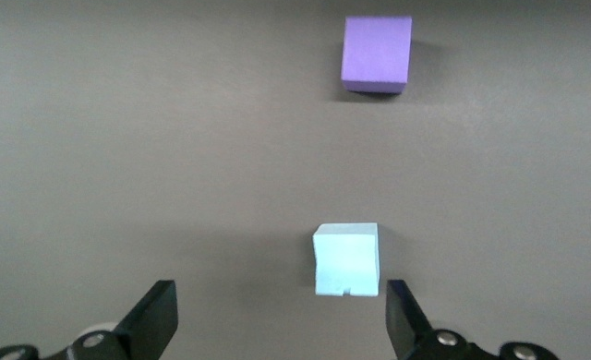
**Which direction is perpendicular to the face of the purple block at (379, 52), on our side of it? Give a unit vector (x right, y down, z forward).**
[-0.30, 0.14, -0.94]

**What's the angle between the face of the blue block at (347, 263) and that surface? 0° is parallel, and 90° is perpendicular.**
4°

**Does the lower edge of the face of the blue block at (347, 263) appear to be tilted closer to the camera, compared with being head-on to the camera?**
no

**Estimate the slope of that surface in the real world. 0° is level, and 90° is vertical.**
3°

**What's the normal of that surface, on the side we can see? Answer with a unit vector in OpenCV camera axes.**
[-0.24, 0.10, -0.96]

